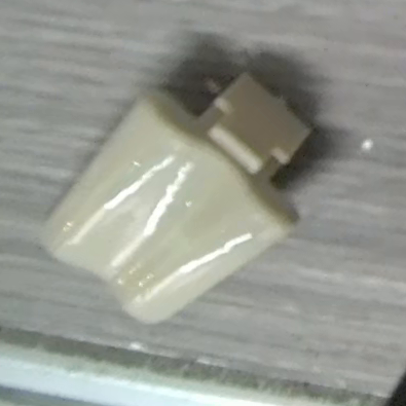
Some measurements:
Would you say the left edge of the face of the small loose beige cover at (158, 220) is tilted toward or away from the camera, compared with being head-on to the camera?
Away from the camera
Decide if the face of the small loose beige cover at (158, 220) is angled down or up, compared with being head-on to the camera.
Down
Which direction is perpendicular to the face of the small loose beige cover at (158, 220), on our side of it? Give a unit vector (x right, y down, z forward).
x=-0.58, y=0.72, z=-0.37
